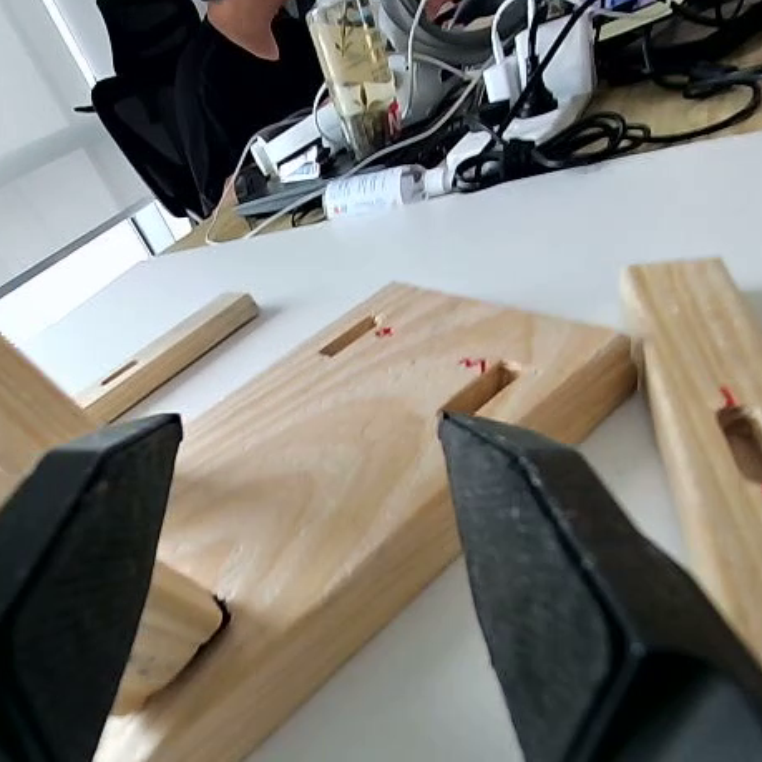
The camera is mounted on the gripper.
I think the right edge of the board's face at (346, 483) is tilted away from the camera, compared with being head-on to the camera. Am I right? Nope.
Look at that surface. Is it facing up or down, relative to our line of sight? Up.
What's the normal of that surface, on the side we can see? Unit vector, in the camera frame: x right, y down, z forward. x=-0.29, y=-0.77, z=-0.56
